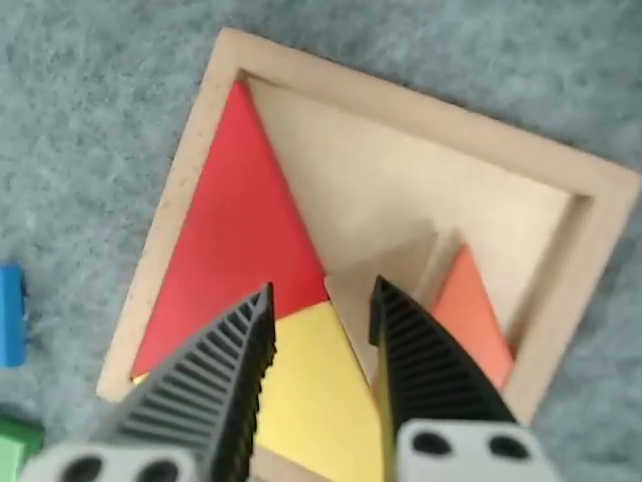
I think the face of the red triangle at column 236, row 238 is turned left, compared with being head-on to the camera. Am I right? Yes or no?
Yes
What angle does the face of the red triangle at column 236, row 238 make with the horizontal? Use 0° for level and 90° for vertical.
1°
